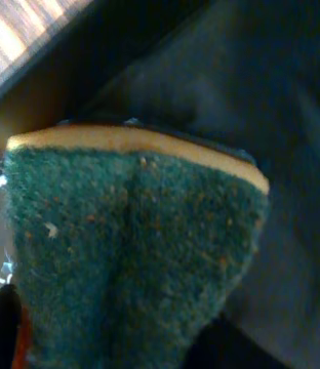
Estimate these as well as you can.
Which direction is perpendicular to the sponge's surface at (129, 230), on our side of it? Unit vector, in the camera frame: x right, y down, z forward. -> x=0.03, y=0.19, z=-0.98
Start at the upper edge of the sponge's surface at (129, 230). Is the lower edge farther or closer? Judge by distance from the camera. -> Farther
